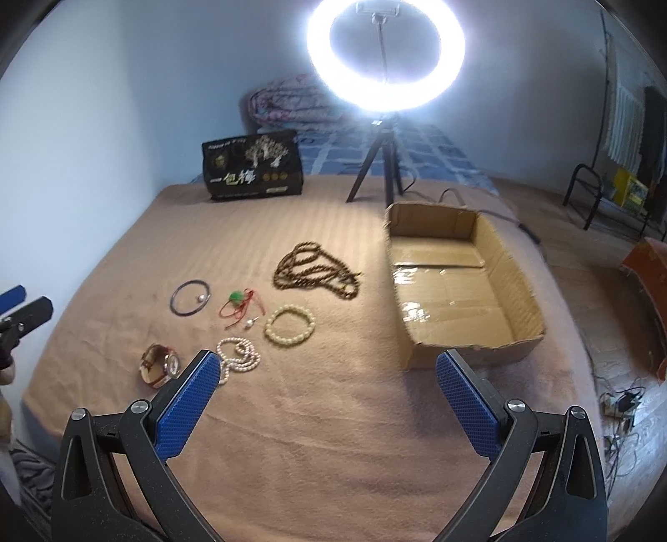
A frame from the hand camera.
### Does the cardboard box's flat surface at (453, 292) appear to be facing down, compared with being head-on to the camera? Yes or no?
no

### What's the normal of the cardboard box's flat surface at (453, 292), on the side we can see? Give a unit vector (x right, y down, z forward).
x=-0.06, y=-0.73, z=-0.68

